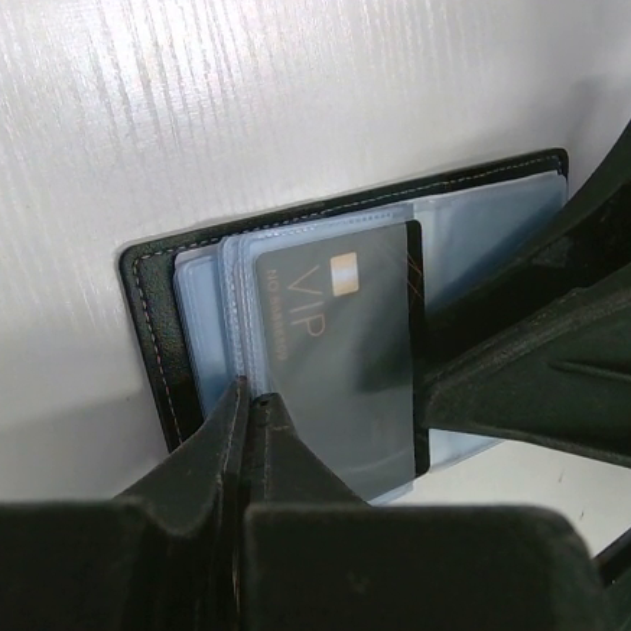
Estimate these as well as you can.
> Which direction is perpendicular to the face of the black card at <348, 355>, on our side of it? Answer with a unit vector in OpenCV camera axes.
(0.53, 0.21, -0.82)
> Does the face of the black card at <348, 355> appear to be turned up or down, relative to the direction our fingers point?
up
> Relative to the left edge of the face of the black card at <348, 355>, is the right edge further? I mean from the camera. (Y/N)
Y
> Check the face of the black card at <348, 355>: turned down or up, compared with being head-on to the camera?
down
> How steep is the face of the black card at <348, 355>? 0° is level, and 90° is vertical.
1°
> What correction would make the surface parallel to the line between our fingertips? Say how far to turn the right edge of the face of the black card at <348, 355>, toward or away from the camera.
turn it 29° toward the camera
